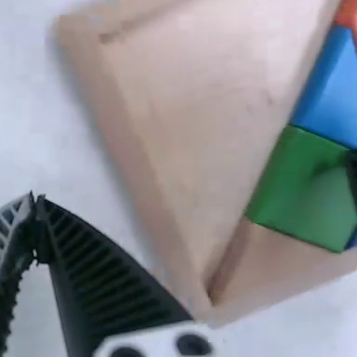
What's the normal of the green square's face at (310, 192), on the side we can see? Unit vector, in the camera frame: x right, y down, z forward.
x=0.28, y=0.33, z=-0.90
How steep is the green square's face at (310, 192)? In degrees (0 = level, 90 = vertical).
2 deg.
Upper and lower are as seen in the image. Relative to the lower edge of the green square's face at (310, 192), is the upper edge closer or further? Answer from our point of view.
Closer.
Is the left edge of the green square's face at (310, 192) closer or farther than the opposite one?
Closer.
